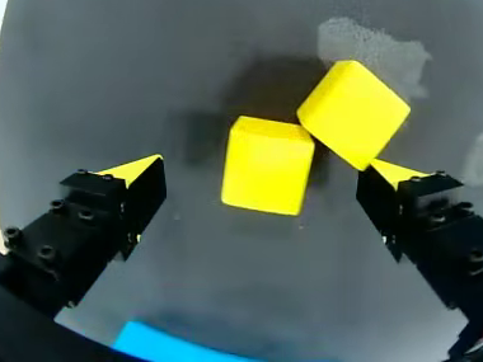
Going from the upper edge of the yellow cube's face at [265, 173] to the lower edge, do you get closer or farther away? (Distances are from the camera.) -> Farther away
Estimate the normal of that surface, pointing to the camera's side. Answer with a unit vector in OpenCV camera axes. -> [-0.12, 0.39, -0.91]
